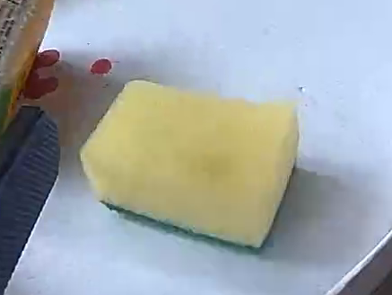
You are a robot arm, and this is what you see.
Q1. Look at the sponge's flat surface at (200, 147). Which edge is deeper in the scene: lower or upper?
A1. upper

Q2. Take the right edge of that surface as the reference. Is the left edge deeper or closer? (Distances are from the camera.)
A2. deeper

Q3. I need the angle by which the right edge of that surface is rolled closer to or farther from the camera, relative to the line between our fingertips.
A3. closer by 6°

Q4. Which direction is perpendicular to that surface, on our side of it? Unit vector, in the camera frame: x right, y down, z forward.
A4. [-0.15, -0.62, -0.77]

